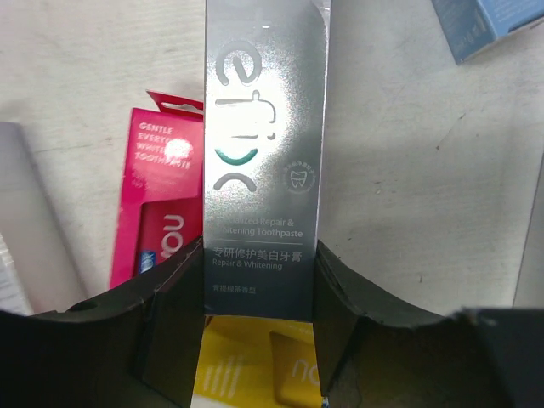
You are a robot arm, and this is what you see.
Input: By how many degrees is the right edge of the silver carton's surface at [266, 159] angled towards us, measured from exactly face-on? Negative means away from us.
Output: 7
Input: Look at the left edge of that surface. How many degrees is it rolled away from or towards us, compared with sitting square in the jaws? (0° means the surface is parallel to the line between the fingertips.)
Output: away from us by 5 degrees
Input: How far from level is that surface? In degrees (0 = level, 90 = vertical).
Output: 2 degrees
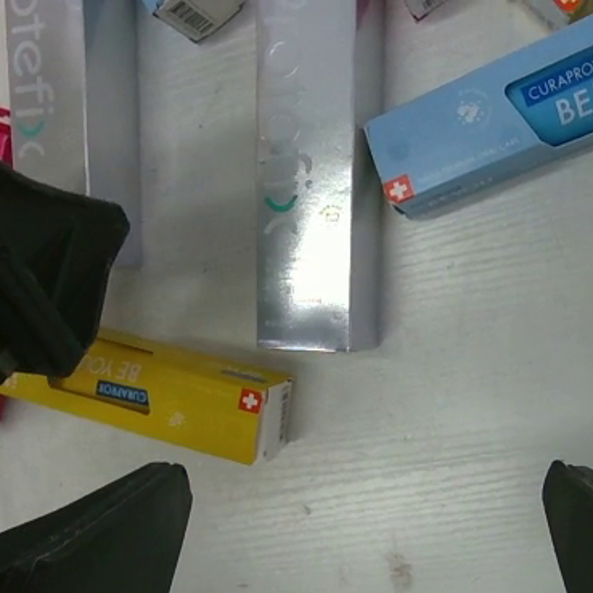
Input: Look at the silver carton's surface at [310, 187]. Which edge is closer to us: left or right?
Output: the right edge
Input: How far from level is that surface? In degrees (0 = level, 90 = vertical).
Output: 0 degrees
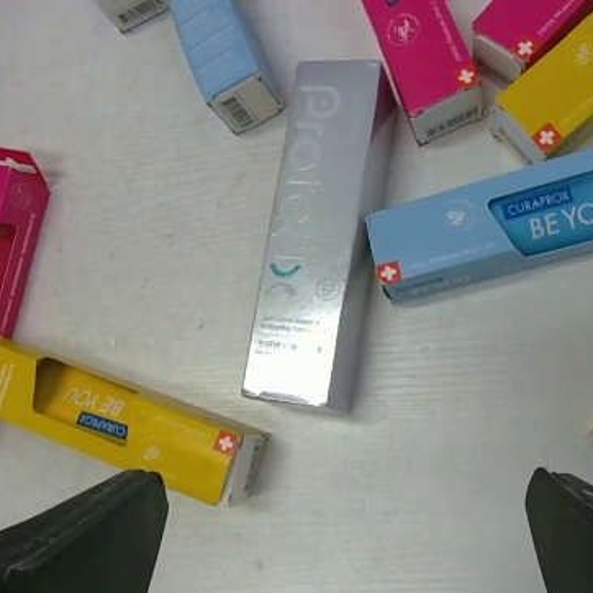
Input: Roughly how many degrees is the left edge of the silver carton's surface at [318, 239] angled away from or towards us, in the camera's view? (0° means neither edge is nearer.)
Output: away from us by 17 degrees
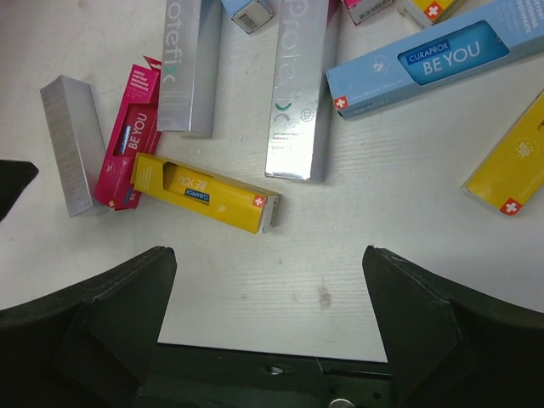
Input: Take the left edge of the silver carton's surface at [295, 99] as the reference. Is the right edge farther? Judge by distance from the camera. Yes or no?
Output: no
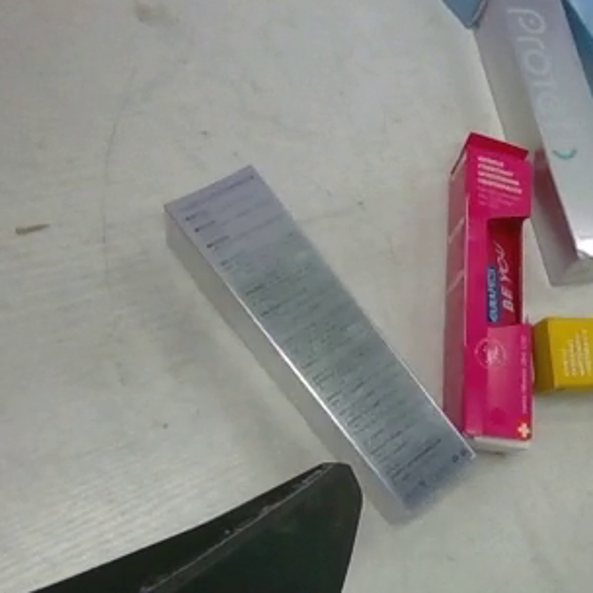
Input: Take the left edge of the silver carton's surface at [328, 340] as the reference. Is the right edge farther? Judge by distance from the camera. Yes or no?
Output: yes
